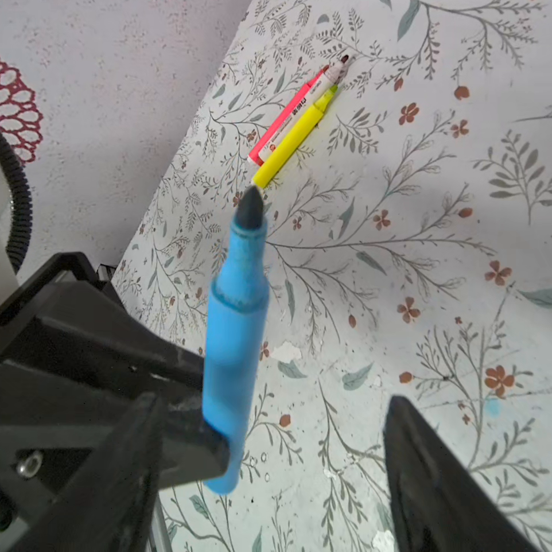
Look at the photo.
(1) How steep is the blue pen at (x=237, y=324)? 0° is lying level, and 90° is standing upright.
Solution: 31°
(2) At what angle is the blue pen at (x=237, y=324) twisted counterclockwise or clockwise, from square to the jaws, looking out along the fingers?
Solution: 7° clockwise
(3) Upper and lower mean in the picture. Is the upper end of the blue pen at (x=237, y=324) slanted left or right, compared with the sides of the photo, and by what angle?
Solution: 5° right
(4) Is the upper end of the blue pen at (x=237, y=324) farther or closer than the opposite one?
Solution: closer
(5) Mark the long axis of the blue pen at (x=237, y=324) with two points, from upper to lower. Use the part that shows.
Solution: (x=250, y=185) and (x=221, y=494)
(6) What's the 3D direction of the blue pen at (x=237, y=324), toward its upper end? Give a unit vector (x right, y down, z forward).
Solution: x=0.12, y=-0.74, z=-0.66
